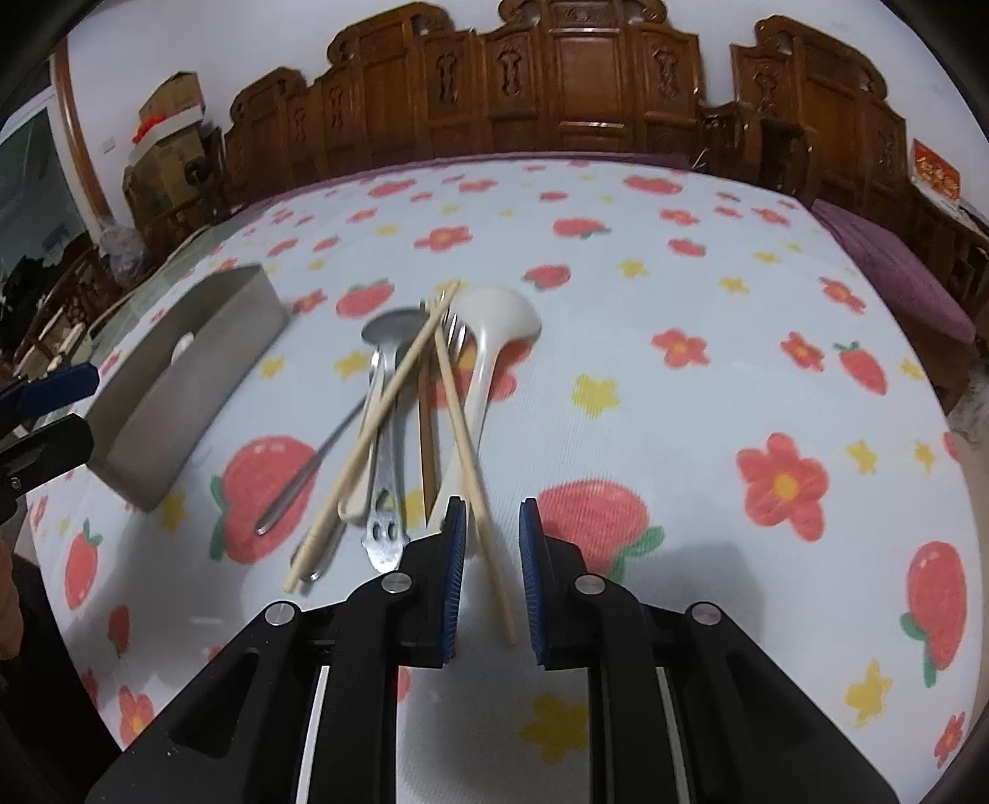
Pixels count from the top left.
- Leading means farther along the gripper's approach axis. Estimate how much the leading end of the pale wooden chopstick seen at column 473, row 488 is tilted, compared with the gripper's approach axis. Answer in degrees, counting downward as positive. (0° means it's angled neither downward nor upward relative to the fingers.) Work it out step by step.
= Ends: upper column 437, row 328; lower column 514, row 645
Axis, lower to upper (right, down, forward): (-0.24, -0.77, 0.59)
Fingers: (-0.01, -0.22, 0.98)
Result: -40
